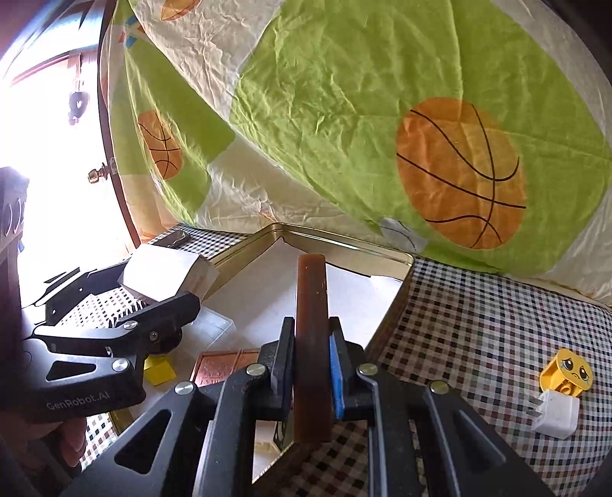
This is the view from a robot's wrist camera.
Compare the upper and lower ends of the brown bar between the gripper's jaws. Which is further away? the upper end
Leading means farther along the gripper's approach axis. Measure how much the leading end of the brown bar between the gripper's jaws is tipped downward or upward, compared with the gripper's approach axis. upward by 36 degrees
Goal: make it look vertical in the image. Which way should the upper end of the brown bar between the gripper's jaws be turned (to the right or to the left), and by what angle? 0 degrees
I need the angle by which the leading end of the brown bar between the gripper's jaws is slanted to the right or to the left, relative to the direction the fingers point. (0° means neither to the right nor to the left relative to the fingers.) 0 degrees
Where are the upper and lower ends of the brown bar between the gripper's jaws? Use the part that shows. [311, 254] and [312, 442]
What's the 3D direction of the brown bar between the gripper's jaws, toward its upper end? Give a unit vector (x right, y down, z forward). x=0.01, y=-0.73, z=0.68
